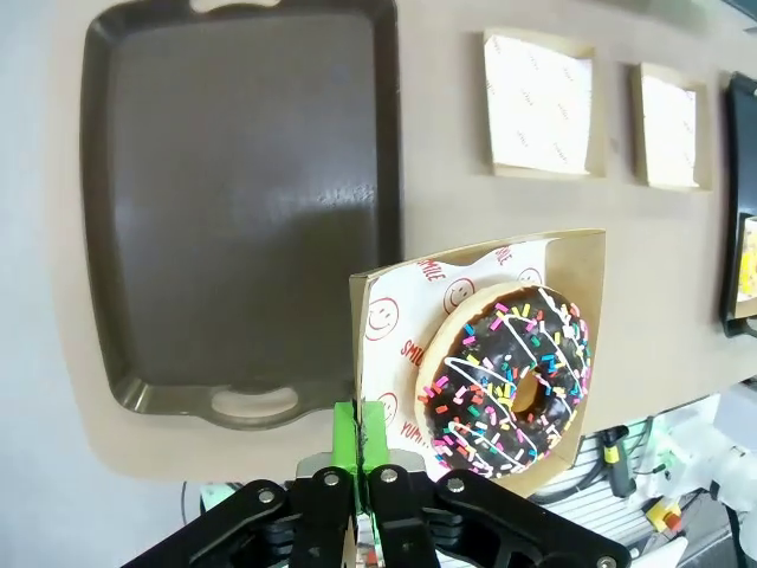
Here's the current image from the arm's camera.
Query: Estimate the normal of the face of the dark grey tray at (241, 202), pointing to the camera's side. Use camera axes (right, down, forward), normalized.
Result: x=0.16, y=0.21, z=-0.96
